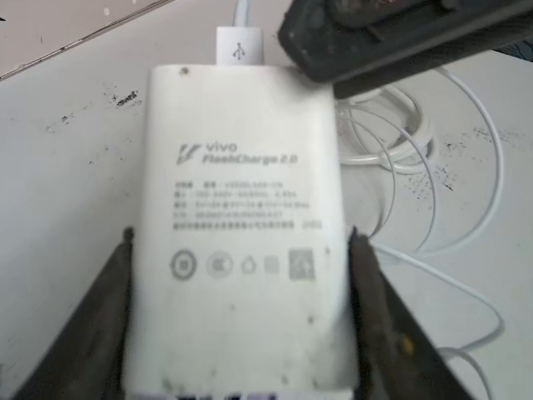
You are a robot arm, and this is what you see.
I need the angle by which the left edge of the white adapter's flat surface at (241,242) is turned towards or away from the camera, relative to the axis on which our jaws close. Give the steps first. Normal (right, down, forward): [0.10, -0.04, -0.99]
Line between the fingertips: [1.00, -0.02, 0.07]
Result: 2 degrees towards
